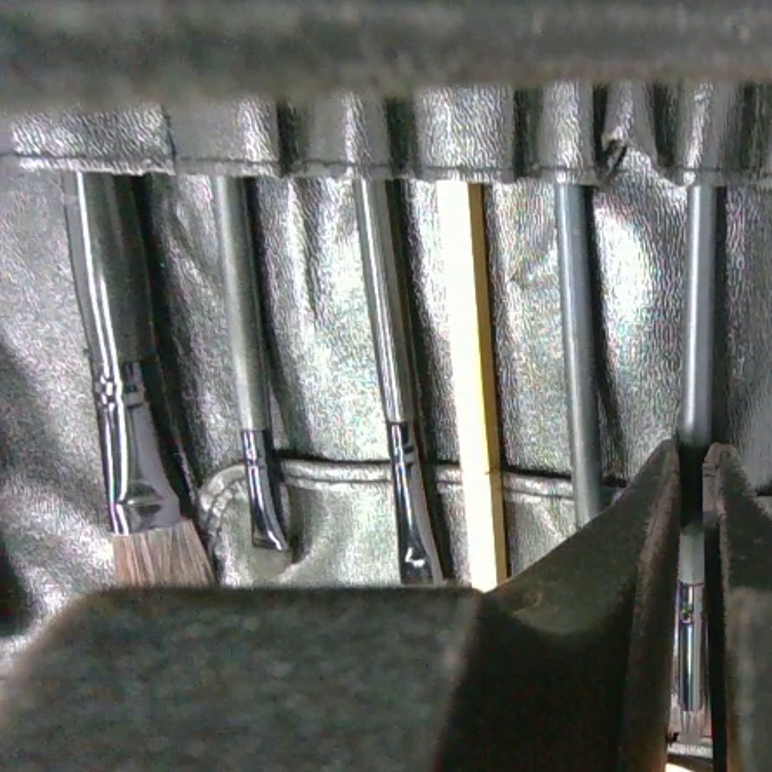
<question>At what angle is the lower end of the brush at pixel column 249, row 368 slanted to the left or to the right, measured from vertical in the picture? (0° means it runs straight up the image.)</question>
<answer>Right by 6 deg.</answer>
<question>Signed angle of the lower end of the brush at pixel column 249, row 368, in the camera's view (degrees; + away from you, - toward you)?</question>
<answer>15</answer>
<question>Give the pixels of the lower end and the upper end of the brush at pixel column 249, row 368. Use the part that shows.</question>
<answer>column 270, row 554 and column 228, row 177</answer>
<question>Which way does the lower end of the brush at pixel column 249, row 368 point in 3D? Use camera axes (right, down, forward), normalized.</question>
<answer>[0.06, 0.96, 0.28]</answer>
